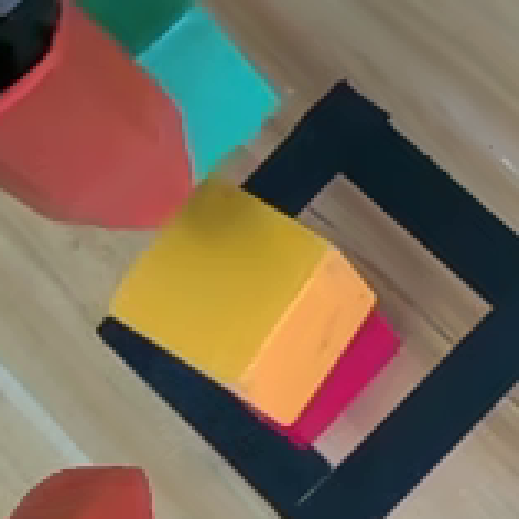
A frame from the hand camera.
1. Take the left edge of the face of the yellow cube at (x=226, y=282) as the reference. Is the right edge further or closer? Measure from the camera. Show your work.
Normal (right, down, forward): [-0.33, -0.31, -0.89]
Result: closer
